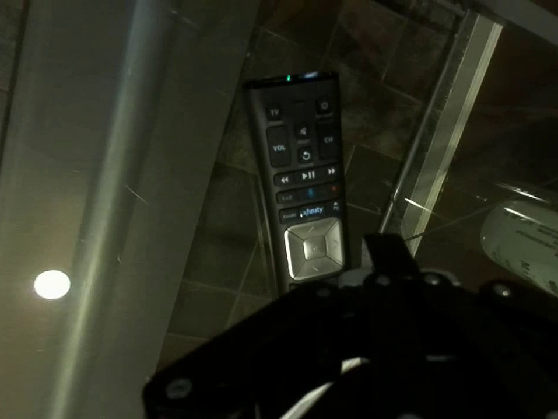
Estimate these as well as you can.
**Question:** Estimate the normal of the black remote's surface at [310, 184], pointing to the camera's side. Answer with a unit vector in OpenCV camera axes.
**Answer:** (0.17, 0.29, -0.94)

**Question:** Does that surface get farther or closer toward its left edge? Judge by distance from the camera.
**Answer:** Closer

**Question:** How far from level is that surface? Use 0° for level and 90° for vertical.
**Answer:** 5°

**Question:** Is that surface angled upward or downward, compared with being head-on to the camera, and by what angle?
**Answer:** 14° down

